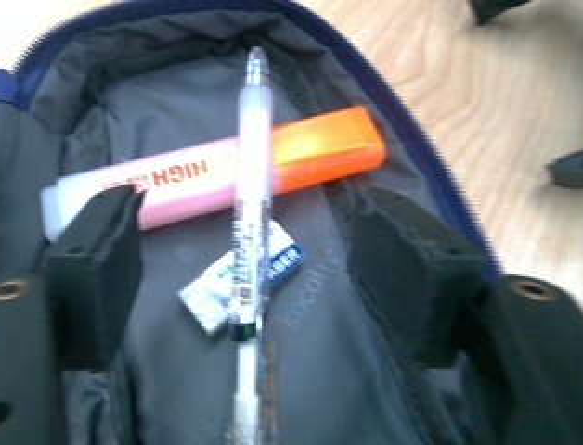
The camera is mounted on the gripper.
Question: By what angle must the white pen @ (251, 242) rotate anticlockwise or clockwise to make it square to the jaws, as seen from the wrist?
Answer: Turn it anticlockwise by 3 degrees.

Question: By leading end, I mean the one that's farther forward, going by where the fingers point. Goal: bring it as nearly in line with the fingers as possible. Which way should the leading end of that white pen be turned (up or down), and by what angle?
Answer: Turn it down by 63 degrees.

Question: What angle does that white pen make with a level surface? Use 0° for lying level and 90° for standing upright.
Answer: 14 degrees.

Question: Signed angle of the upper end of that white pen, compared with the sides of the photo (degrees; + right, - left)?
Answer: 2

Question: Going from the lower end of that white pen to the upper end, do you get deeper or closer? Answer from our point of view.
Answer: Deeper.

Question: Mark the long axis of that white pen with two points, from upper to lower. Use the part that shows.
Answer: (258, 47) and (244, 444)

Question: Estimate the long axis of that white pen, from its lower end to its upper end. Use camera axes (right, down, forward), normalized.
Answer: (0.02, -0.98, 0.18)

